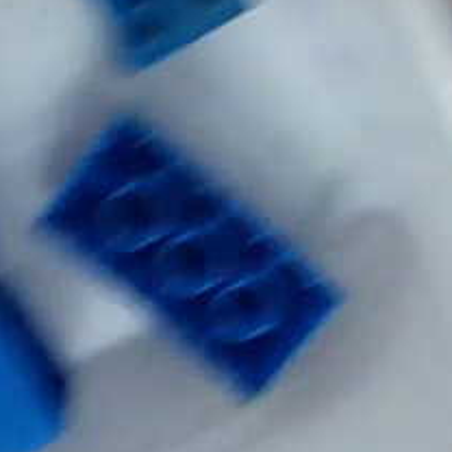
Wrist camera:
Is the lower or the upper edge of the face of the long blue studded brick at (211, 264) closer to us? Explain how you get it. Normal (right, down, forward): [0.07, 0.21, -0.97]
Result: upper
